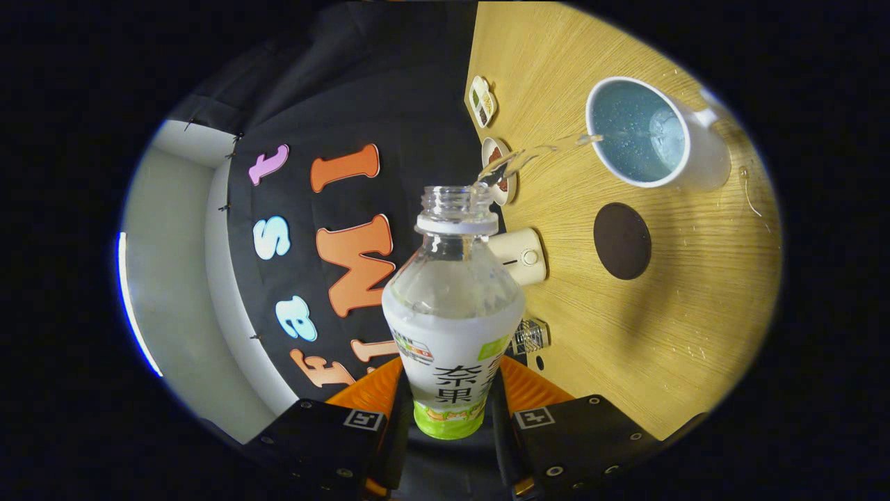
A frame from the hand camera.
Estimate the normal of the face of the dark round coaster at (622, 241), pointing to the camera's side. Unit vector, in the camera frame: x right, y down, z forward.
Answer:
(-0.98, 0.18, -0.08)
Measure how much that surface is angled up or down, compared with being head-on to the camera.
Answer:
Down by 11°
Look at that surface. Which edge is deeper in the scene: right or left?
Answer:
Left
